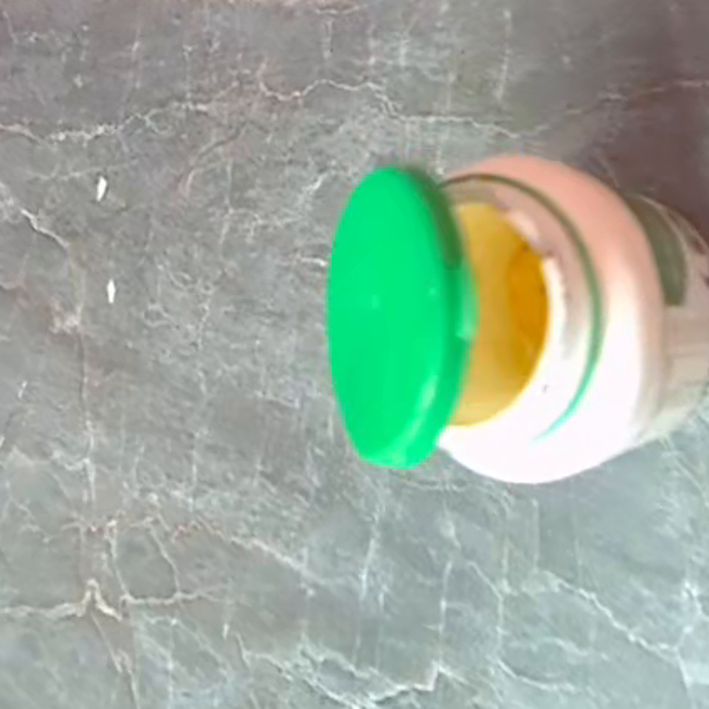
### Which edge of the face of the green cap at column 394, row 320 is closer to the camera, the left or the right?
Right

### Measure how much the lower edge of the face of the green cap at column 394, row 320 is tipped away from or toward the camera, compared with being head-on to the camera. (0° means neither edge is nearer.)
6 degrees toward

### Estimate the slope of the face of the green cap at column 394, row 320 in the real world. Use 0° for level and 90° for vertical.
28 degrees

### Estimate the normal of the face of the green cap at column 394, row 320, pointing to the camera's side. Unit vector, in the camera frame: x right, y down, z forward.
x=-0.84, y=-0.05, z=-0.54

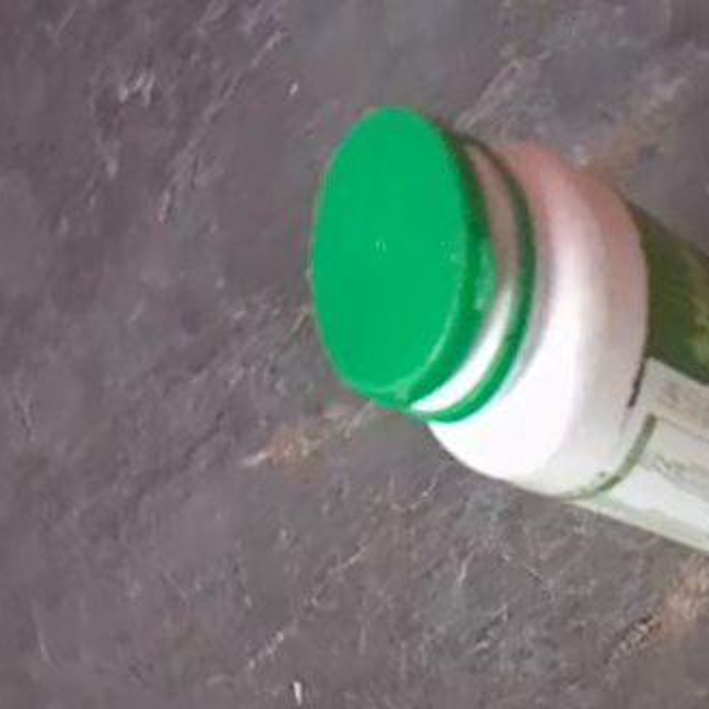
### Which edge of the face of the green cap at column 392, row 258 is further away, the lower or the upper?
Upper

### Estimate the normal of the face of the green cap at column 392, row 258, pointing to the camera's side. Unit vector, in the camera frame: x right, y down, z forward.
x=-0.77, y=-0.17, z=-0.61

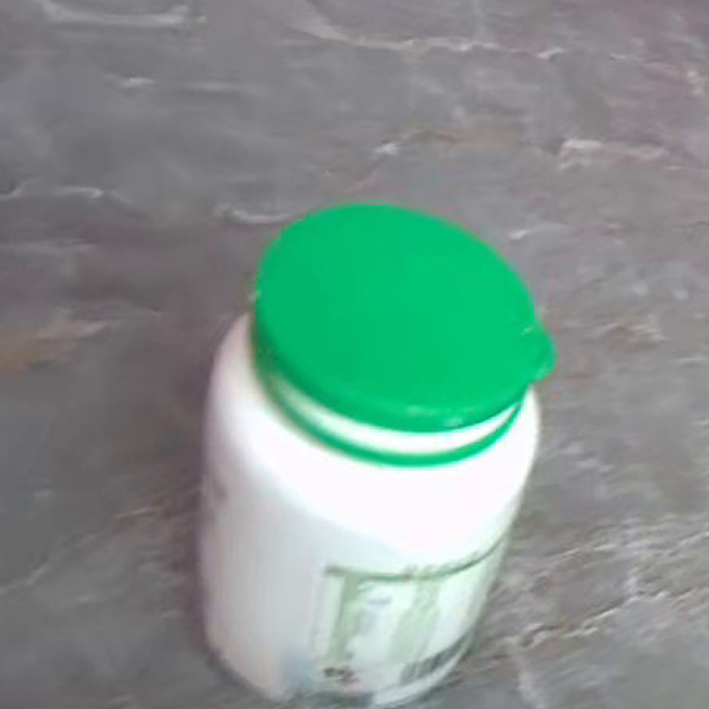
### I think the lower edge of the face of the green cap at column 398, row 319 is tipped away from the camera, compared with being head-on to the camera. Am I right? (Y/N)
N

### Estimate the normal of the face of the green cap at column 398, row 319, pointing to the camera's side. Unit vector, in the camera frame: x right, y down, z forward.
x=0.12, y=-0.55, z=-0.82

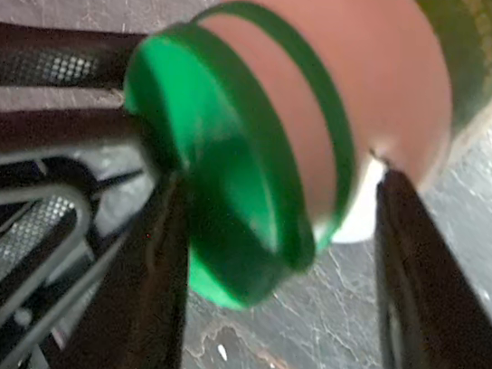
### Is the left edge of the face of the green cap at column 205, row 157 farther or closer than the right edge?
Farther

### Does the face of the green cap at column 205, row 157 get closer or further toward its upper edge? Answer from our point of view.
Closer

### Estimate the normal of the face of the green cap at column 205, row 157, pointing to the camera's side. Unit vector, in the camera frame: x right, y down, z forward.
x=-0.72, y=0.31, z=-0.62

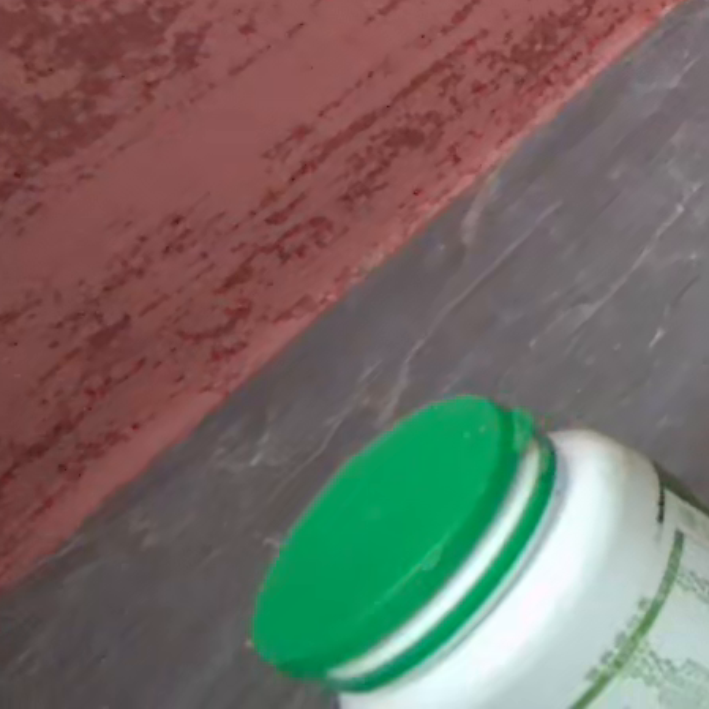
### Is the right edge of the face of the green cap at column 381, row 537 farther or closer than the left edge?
Closer

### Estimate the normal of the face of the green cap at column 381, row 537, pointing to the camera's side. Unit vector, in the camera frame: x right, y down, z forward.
x=-0.68, y=-0.53, z=-0.50

